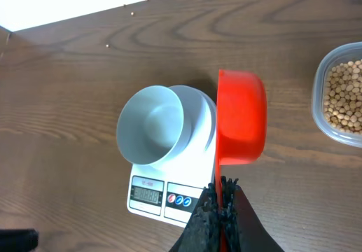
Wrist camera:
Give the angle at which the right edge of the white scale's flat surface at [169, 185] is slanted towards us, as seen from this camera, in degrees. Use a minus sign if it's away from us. 35
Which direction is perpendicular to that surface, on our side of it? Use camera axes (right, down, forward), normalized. (-0.53, -0.13, -0.84)
